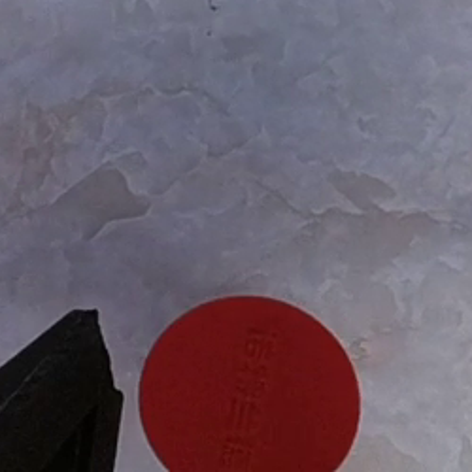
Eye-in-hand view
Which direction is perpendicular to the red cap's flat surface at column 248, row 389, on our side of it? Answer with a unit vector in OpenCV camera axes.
x=-0.07, y=-0.34, z=-0.94

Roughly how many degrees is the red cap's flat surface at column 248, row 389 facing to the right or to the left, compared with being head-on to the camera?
4 deg to the left.

